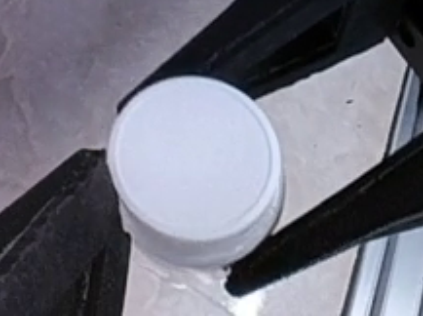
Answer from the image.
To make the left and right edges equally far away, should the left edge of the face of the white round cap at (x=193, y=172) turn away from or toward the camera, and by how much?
Turn it 3 degrees toward the camera.
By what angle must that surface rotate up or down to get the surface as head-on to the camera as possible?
Turn it 12 degrees down.
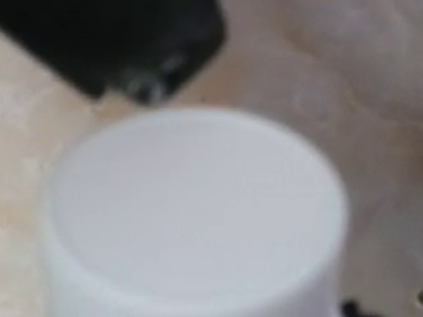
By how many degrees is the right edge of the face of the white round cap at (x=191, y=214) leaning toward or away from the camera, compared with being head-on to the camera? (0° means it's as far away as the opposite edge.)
3 degrees away.
